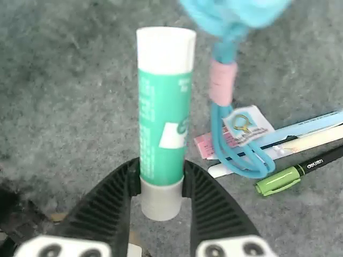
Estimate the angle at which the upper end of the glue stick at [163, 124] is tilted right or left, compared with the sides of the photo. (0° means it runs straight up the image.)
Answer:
2° right
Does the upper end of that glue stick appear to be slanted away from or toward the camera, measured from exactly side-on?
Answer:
toward
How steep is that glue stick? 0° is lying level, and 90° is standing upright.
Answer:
18°
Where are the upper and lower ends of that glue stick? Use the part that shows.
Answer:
[167, 26] and [160, 220]
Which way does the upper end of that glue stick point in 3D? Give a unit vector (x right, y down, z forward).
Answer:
(0.05, -0.84, -0.54)
